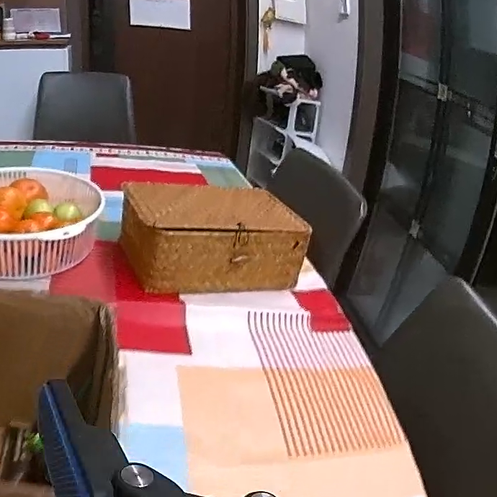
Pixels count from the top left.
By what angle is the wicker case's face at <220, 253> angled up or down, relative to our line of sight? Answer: down by 30 deg
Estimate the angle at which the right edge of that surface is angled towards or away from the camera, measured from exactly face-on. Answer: away by 27 deg
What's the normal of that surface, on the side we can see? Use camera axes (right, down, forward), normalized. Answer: [0.45, 0.44, -0.77]
